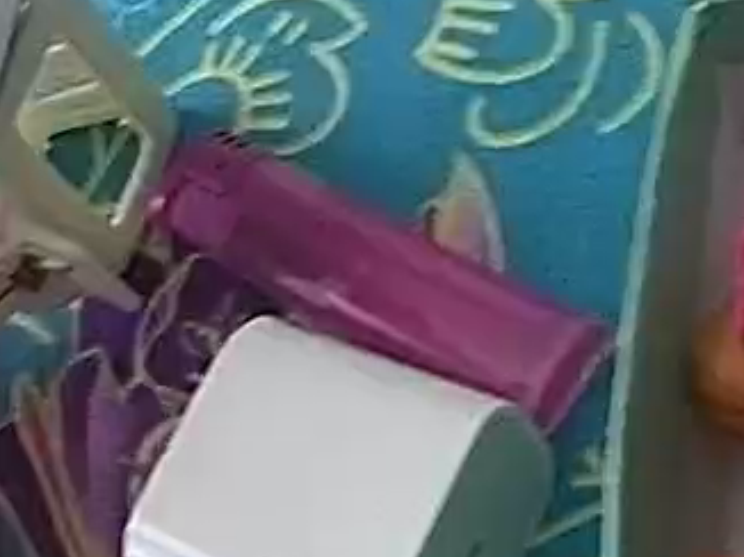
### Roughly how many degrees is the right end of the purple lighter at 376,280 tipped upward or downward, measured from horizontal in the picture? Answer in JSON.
{"direction": "down", "degrees": 26}

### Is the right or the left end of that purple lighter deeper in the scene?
left

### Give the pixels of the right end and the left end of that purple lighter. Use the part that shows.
591,383 and 164,171

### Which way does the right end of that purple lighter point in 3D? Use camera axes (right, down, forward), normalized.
[0.75, 0.36, -0.55]

